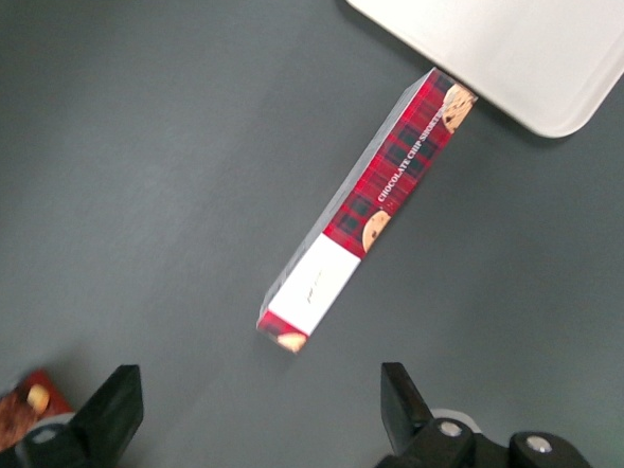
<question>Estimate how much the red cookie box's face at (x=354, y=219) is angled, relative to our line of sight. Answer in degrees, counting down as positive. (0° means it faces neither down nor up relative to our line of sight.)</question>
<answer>8</answer>
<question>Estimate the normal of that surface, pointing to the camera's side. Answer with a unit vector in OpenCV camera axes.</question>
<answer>[0.07, 0.17, -0.98]</answer>
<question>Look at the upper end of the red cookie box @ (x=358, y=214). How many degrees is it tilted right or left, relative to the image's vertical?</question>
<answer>34° right</answer>
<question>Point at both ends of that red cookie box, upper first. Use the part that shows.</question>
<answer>(x=451, y=77) and (x=272, y=339)</answer>
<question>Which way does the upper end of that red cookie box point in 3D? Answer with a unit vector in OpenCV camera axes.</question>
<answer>[0.55, -0.83, -0.10]</answer>
